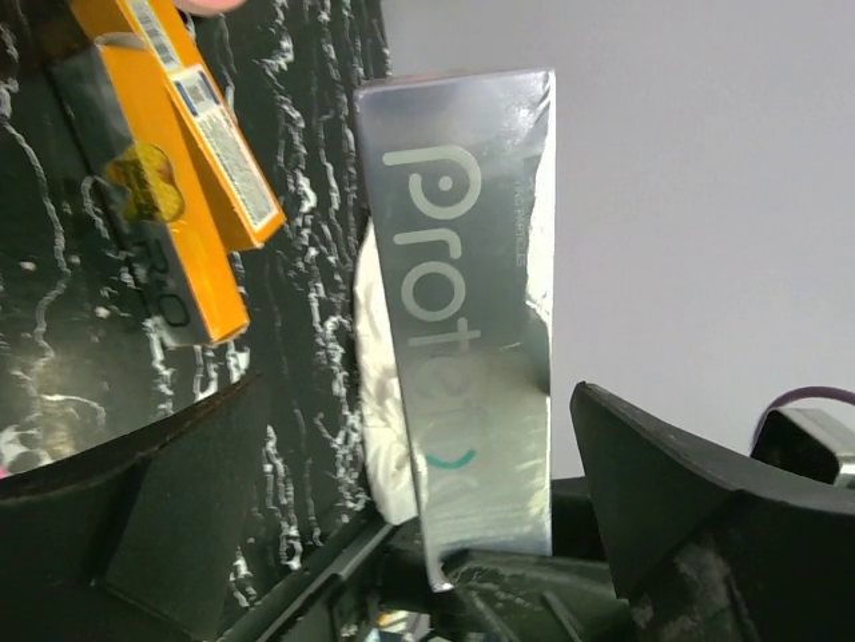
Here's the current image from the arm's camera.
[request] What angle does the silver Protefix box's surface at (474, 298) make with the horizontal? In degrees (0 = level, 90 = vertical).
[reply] 67°.
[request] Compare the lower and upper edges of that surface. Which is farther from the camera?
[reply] The lower edge.
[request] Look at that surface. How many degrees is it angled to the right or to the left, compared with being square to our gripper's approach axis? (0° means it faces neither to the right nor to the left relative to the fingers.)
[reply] To the right by 4°.
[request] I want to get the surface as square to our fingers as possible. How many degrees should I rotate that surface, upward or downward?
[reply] Turn it downward by 23°.
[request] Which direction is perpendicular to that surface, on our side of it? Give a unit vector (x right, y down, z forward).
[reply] x=0.07, y=0.45, z=-0.89
